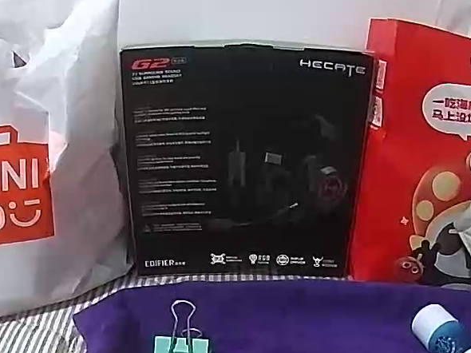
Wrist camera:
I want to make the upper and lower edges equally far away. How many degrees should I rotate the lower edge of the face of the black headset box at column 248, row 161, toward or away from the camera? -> turn it toward the camera by 15°
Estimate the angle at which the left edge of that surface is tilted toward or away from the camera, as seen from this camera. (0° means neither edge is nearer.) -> toward by 3°
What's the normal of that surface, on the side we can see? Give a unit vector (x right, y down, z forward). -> [0.03, 0.29, -0.96]
